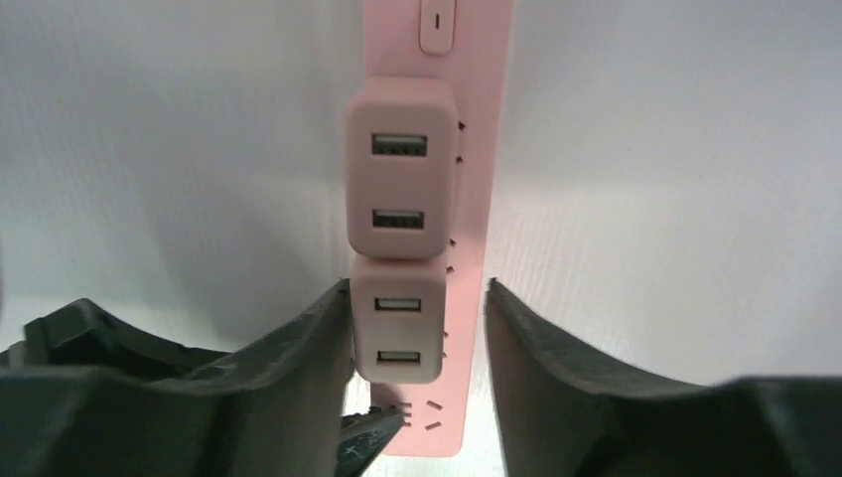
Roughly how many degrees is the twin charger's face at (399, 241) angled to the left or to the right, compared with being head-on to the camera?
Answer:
4° left
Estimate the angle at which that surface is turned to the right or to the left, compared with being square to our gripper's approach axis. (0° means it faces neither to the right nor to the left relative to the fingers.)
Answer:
1° left
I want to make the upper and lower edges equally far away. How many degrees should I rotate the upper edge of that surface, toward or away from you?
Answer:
Turn it 26° away from me
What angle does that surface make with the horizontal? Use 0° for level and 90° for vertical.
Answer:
1°
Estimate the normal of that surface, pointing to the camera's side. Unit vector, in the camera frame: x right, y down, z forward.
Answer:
(-0.01, 0.43, -0.90)
